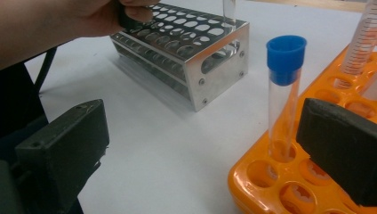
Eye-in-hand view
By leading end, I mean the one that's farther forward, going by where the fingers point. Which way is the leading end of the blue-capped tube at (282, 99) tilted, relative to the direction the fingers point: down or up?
down
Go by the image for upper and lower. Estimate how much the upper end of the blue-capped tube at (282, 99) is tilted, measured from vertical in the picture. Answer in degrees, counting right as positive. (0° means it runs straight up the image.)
3
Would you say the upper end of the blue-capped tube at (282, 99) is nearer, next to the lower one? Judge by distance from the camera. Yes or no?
yes
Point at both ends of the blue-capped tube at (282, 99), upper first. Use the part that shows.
(286, 36) and (279, 161)
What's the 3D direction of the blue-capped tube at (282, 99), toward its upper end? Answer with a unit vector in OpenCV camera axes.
(-0.28, -0.69, -0.66)
